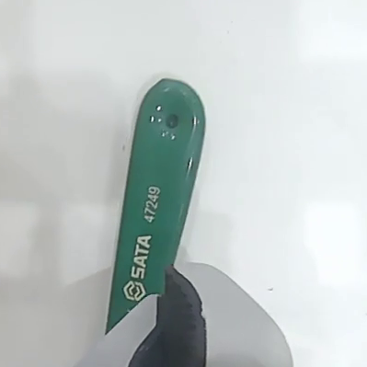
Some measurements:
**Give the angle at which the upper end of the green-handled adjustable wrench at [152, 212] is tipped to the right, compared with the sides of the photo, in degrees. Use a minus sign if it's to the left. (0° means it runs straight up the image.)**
13

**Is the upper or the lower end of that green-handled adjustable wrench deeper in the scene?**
lower

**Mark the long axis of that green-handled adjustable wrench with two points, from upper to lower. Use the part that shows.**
[182, 82] and [123, 333]

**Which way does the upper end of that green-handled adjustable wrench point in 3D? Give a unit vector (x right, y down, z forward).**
[0.25, -0.96, -0.16]

